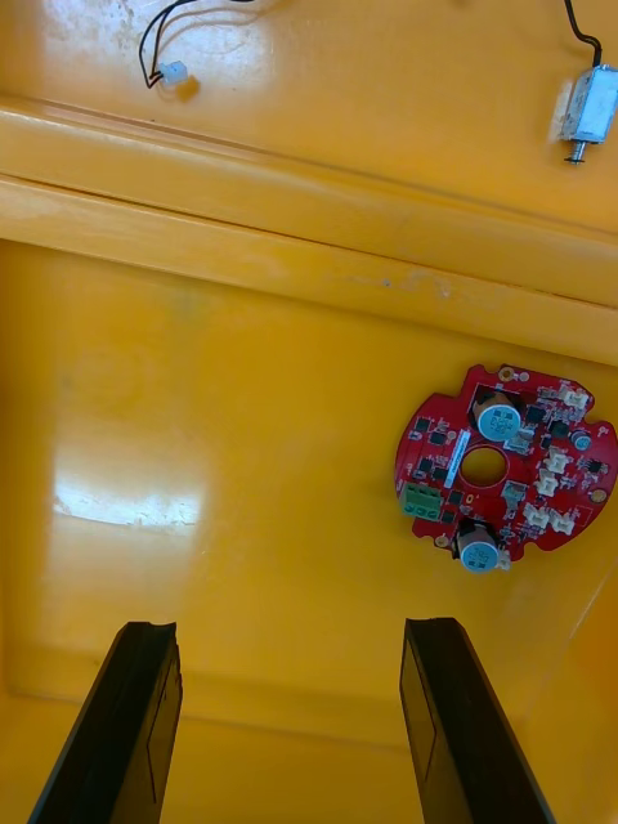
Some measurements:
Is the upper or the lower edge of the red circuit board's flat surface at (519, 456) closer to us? the upper edge
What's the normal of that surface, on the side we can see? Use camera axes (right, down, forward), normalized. x=-0.14, y=0.38, z=-0.92
